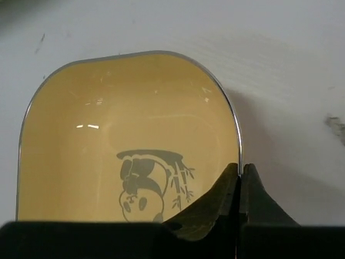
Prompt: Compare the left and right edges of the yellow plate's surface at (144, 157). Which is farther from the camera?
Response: left

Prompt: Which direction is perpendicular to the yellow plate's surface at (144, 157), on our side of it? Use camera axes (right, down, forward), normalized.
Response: x=-0.44, y=-0.06, z=-0.90

